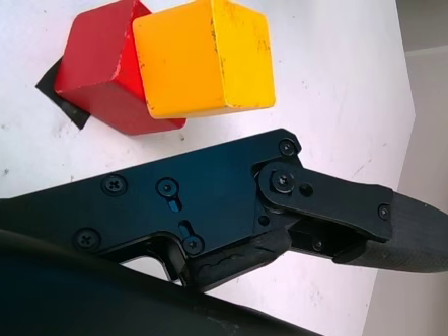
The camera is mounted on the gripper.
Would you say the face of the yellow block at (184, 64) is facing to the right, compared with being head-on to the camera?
no

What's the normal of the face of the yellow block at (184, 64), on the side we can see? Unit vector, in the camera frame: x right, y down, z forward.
[-0.58, 0.19, -0.79]

